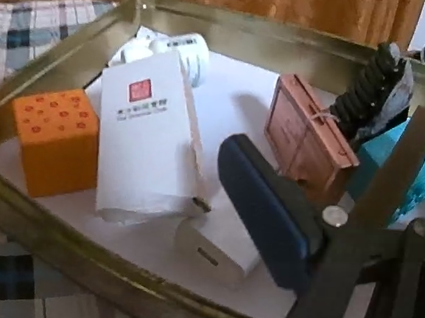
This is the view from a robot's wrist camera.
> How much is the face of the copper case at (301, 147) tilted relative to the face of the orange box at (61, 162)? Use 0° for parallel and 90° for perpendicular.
77 deg.
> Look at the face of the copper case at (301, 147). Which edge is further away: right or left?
The left edge.
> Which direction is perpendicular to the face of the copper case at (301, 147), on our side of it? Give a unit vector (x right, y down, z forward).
[-0.95, 0.05, -0.32]
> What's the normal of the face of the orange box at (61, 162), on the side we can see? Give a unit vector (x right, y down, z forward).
[0.47, 0.67, -0.57]
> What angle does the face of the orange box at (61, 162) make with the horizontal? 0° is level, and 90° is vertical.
84 deg.
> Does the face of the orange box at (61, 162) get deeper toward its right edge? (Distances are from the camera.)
Yes.
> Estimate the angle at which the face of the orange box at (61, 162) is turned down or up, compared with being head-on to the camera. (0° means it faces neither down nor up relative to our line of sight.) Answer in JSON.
{"direction": "down", "degrees": 45}
